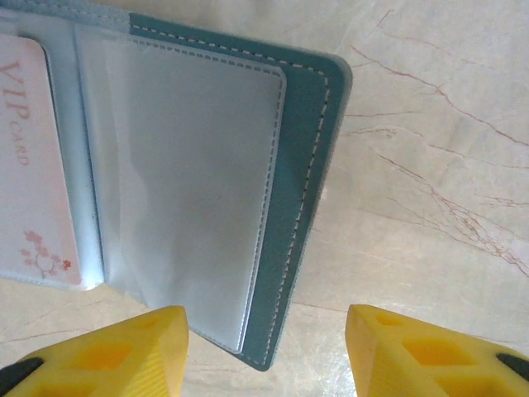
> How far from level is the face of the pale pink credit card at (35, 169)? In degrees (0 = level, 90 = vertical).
2°
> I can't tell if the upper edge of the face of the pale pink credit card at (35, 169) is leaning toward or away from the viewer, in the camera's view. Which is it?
Toward
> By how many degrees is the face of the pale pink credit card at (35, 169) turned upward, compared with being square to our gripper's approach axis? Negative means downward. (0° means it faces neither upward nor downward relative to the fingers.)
-2
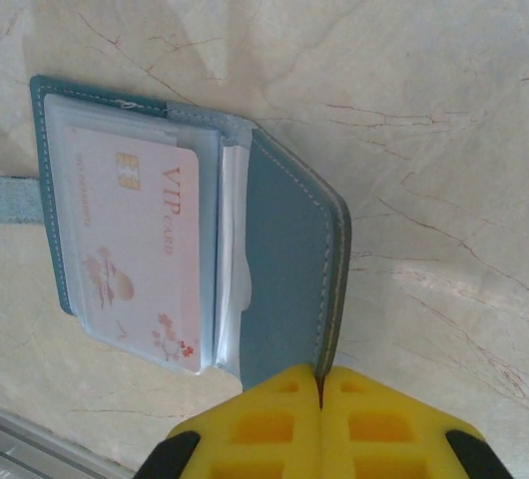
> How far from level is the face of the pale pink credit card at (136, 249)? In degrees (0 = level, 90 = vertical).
1°
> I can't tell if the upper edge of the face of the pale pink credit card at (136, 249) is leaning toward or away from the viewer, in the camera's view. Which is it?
Toward
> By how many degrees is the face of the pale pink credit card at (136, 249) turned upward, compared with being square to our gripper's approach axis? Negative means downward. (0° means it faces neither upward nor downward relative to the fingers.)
4
